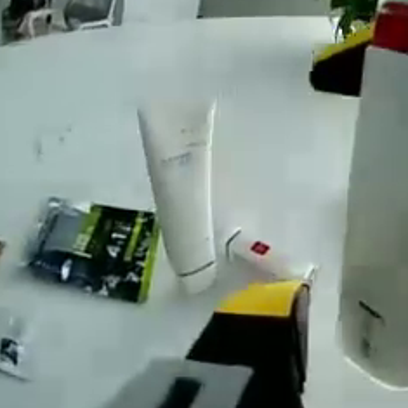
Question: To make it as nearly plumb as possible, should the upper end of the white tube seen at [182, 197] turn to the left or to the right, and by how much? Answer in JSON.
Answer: {"turn": "right", "degrees": 1}

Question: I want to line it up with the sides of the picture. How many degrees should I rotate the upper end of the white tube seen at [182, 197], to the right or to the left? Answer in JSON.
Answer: {"turn": "right", "degrees": 6}

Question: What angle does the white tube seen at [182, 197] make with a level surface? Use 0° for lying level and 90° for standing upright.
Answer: 88 degrees

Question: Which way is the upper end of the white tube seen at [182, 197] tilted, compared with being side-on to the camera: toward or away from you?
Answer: Toward

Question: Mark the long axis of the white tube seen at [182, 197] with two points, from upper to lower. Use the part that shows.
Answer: [177, 100] and [199, 292]

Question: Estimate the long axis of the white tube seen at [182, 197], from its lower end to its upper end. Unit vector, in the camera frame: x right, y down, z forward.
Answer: x=-0.05, y=-0.79, z=-0.61

